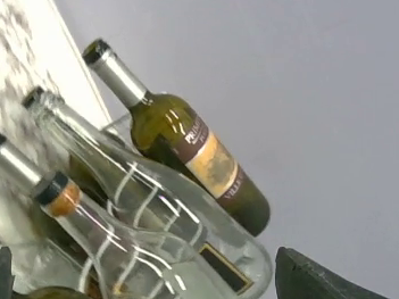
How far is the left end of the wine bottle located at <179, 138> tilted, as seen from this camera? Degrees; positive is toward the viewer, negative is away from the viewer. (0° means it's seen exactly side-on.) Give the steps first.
Ends: left <86, 49>; right <268, 224>
Axis, right to left (right, down, forward): (-0.67, -0.65, -0.34)
Result: 19
